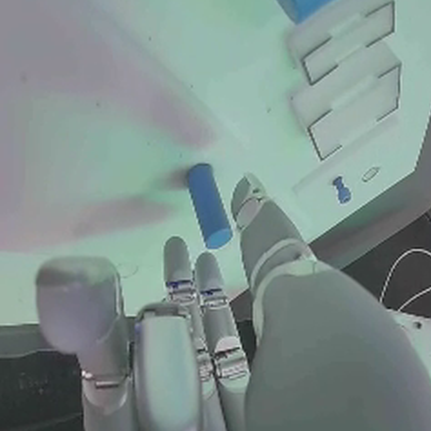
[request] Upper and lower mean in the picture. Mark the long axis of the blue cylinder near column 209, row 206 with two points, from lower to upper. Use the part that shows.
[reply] column 222, row 246 and column 195, row 166
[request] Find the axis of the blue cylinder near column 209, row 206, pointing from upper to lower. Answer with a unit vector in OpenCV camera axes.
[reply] x=0.33, y=0.79, z=-0.51
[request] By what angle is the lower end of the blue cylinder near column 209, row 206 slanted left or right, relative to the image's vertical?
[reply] Right by 18 deg
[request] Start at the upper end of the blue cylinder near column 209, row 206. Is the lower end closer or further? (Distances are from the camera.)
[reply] Closer
